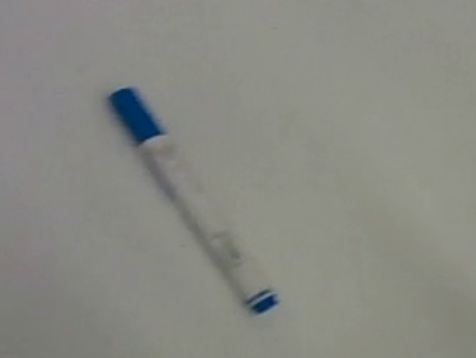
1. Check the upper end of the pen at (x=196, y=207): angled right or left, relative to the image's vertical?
Left
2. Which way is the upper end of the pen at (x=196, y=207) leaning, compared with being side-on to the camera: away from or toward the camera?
Away from the camera
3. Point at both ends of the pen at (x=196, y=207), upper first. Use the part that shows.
(x=117, y=90) and (x=266, y=311)
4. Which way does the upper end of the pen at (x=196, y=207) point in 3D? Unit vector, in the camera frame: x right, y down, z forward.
x=-0.49, y=-0.84, z=0.24
